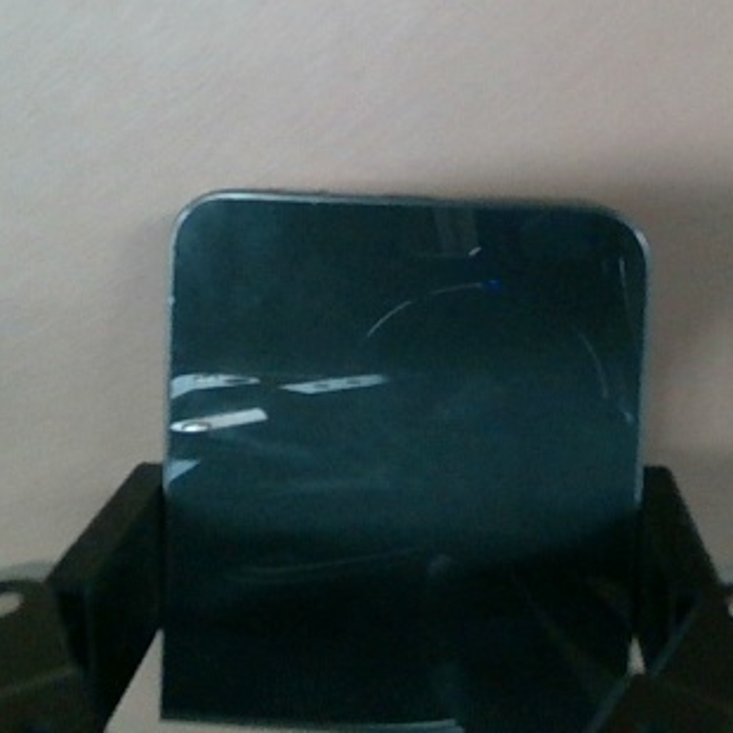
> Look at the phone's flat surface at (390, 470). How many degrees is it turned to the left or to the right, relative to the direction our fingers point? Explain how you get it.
Normal (right, down, forward): (-0.18, 0.19, -0.97)
Fingers: (0.10, -0.32, 0.94)
Result: left by 4 degrees
